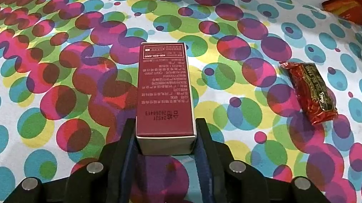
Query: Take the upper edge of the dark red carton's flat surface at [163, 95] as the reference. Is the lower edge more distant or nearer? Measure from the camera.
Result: nearer
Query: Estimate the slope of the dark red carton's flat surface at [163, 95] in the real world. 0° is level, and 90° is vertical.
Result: 3°
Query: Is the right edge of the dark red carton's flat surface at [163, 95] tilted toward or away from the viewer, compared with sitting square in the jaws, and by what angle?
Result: 3° toward
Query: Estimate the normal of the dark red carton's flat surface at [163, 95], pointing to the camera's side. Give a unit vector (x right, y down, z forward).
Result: (0.01, -0.47, -0.88)
